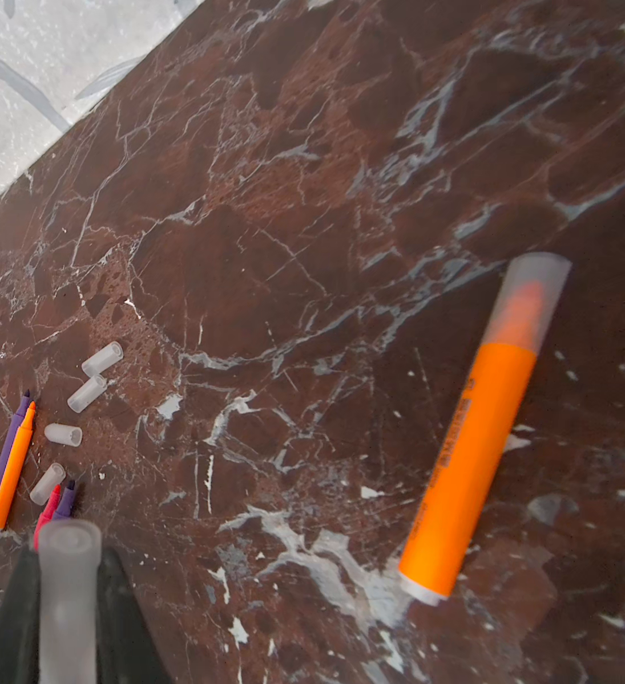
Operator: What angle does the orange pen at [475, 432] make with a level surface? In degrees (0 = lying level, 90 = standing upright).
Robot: 1°.
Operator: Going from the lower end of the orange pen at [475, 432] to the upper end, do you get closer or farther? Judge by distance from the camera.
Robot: Farther.
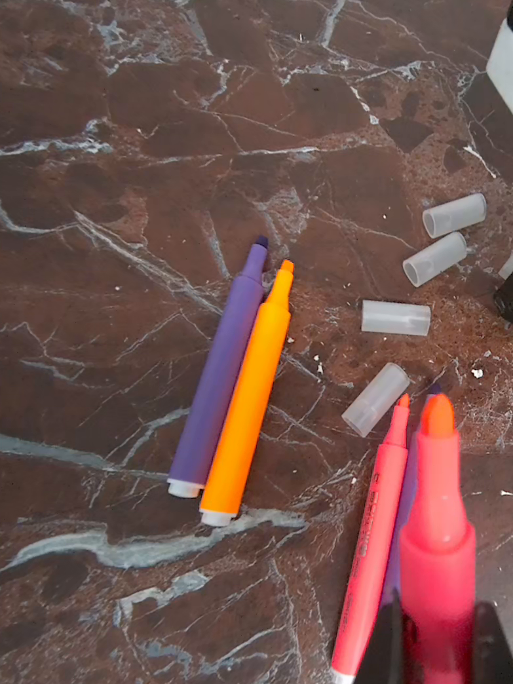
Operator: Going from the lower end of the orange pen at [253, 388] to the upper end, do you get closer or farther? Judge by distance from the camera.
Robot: Farther.
